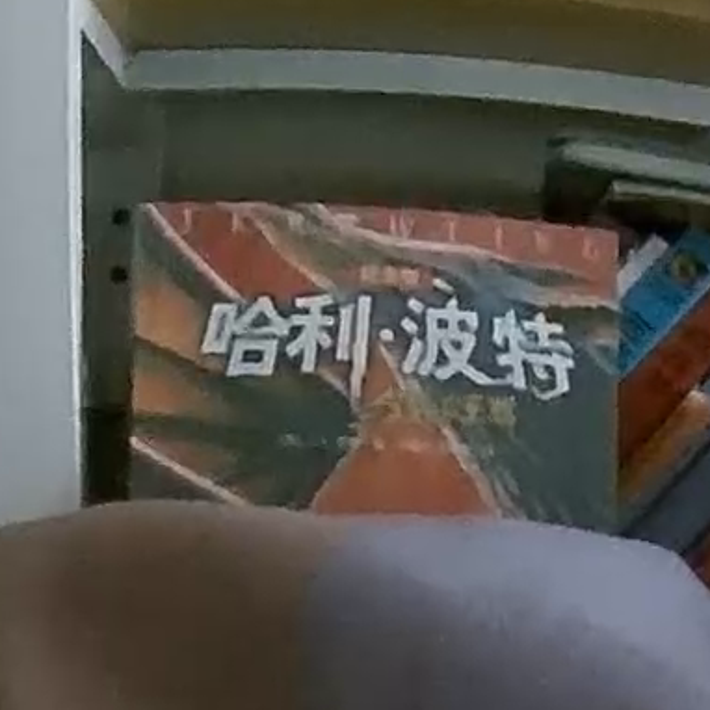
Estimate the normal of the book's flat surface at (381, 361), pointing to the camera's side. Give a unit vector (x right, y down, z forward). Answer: x=-0.19, y=-0.24, z=-0.95
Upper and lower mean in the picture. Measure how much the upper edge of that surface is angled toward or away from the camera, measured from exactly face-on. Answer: away by 14 degrees
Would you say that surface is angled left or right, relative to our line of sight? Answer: left
